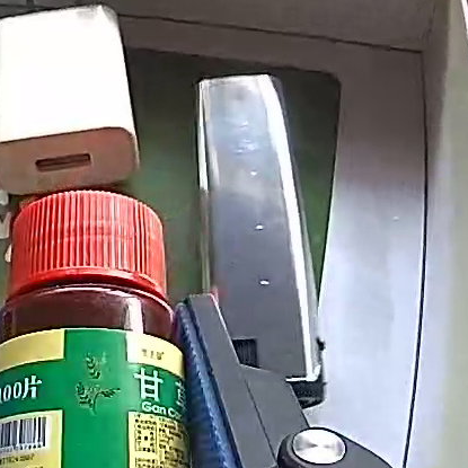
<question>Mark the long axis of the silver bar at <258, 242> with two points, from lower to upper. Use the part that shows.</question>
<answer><286, 409> and <224, 75></answer>
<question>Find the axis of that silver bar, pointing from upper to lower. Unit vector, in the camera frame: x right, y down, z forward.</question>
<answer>(0.15, 0.87, -0.48)</answer>
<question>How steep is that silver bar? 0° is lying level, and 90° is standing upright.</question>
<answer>1°</answer>
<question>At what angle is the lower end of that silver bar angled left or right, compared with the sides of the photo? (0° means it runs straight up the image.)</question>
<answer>11° right</answer>
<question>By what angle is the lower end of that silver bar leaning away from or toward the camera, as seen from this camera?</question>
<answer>29° toward</answer>
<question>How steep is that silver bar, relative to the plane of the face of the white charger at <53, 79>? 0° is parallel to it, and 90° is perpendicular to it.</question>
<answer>1°</answer>
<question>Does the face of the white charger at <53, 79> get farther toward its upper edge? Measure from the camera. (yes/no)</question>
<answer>yes</answer>
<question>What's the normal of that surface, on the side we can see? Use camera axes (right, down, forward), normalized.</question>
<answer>(0.05, -0.50, -0.87)</answer>
